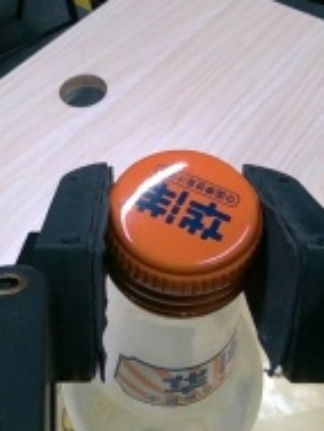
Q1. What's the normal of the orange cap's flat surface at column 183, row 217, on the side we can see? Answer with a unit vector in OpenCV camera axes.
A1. (0.03, -0.63, -0.78)

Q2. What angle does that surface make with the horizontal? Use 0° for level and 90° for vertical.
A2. 7°

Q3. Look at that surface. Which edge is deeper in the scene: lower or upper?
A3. upper

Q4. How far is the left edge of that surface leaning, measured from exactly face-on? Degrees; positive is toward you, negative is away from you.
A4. 5

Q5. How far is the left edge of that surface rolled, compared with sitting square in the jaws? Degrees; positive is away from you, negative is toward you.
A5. 1

